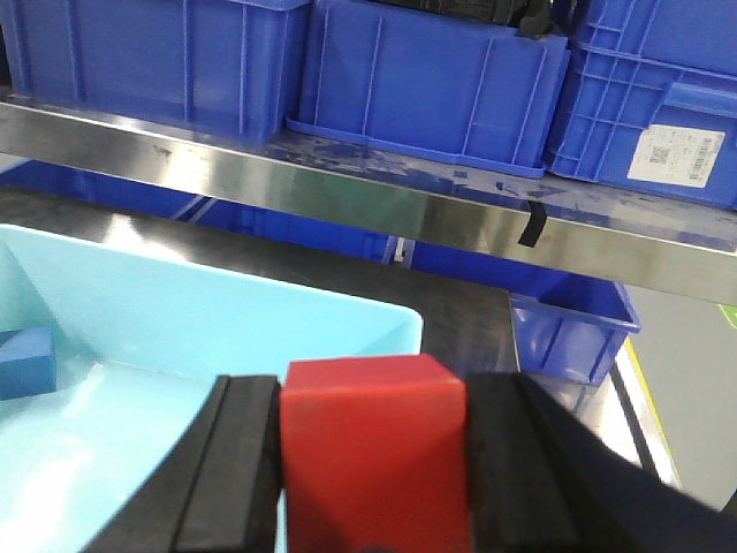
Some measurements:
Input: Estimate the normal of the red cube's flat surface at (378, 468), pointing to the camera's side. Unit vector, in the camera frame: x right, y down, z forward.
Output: (0.08, 0.22, -0.97)
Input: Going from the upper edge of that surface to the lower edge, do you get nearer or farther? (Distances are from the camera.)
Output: farther
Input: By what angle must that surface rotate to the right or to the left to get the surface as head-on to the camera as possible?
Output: turn it 6° to the left
